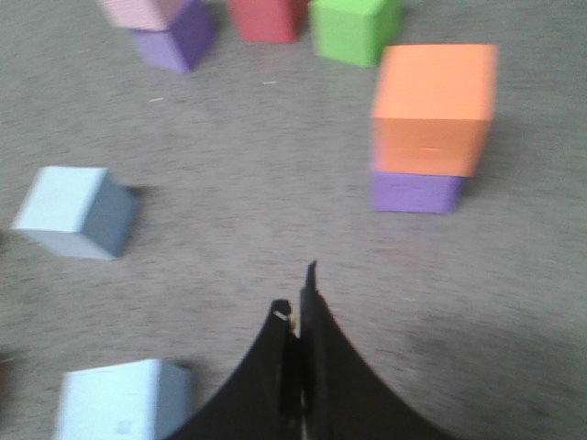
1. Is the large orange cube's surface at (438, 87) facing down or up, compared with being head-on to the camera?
up
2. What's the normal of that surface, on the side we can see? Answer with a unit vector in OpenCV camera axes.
(-0.17, -0.44, -0.88)
